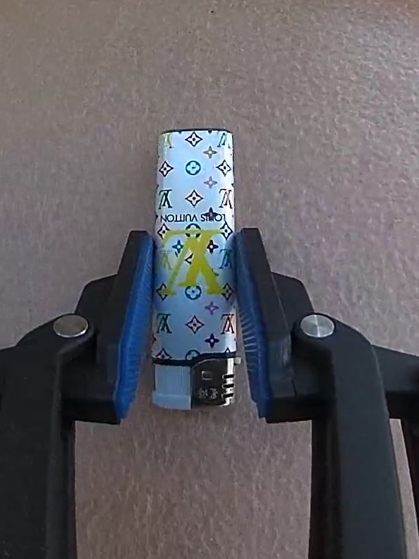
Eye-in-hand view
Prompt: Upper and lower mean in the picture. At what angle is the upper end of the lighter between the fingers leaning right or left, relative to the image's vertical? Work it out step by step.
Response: Ends: upper 191,129; lower 198,410
Result: 1° left

